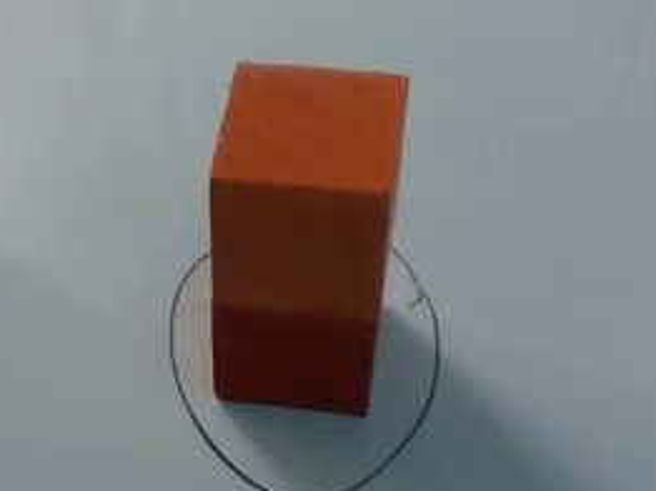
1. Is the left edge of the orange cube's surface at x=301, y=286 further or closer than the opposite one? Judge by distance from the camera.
further
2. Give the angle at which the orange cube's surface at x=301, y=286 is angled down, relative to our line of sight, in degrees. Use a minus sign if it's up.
49
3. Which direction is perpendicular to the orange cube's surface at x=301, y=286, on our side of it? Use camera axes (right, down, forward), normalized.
(-0.13, 0.73, -0.67)
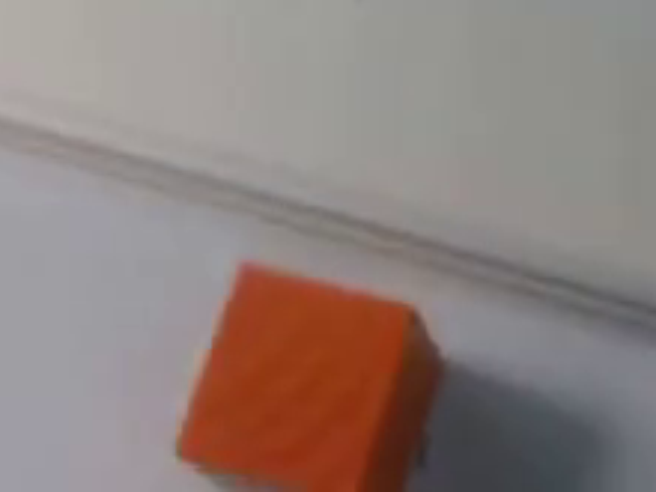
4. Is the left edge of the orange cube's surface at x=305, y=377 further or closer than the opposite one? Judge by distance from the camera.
further
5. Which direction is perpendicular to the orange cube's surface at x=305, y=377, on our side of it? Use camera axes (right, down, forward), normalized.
(-0.19, -0.29, -0.94)
